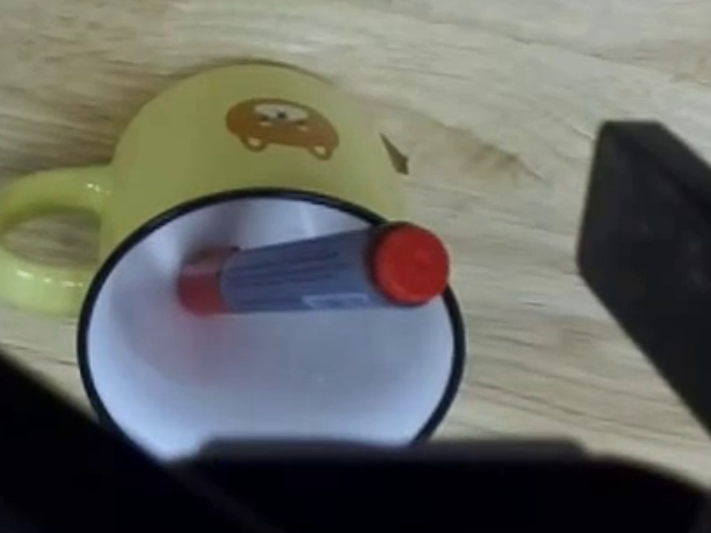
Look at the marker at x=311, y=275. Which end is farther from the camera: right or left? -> the left end
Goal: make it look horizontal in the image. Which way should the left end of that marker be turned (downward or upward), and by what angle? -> turn it 5 deg upward
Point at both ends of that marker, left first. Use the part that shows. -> x=177, y=286 and x=450, y=263
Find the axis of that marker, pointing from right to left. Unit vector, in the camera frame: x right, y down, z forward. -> (-0.63, 0.07, 0.78)
